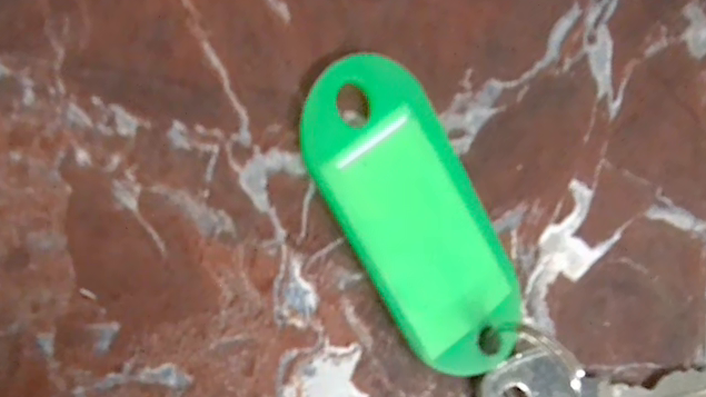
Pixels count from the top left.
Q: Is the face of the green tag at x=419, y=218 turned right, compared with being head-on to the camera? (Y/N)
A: Y
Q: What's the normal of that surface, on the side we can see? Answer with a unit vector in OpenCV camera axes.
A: (0.41, -0.23, -0.88)
